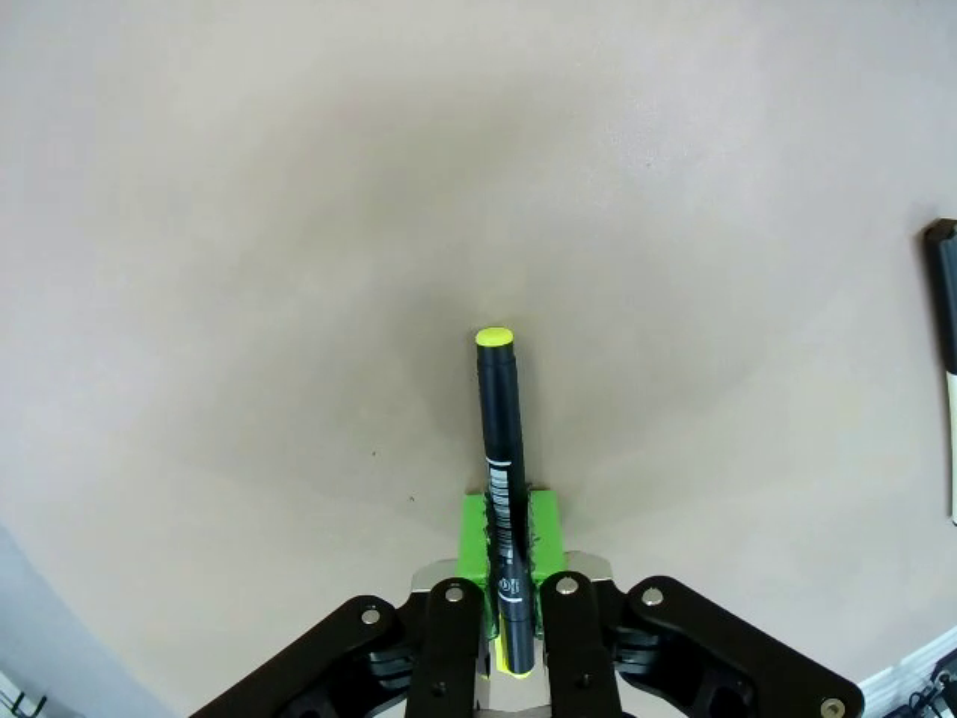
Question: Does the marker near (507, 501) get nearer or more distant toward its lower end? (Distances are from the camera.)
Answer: More distant

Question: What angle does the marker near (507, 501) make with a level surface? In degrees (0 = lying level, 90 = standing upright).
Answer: 11°

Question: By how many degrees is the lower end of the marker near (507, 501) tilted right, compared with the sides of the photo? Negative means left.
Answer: 5

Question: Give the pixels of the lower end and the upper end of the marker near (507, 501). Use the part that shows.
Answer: (521, 675) and (492, 327)

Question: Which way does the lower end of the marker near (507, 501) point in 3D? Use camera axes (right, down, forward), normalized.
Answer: [0.09, 0.98, 0.19]

